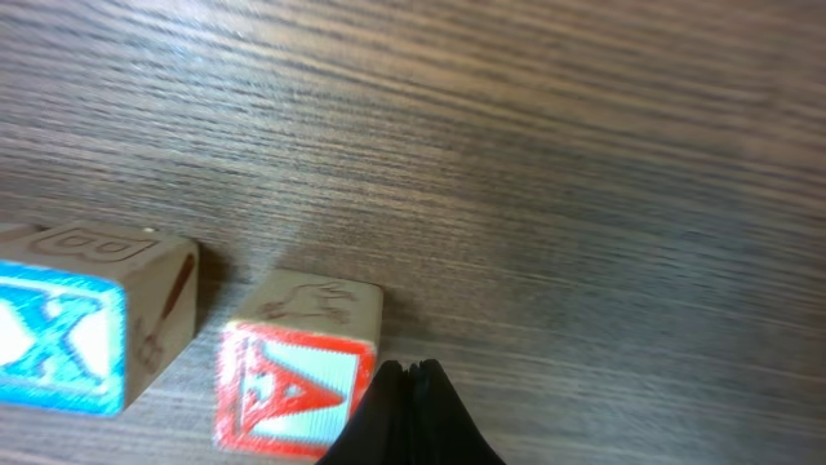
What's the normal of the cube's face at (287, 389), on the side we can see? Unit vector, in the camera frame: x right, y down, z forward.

[0.04, 0.21, -0.98]

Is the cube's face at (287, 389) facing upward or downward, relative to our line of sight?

down

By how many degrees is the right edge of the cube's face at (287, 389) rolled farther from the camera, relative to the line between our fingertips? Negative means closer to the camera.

2

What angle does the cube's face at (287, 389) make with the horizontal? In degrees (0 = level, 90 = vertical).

2°

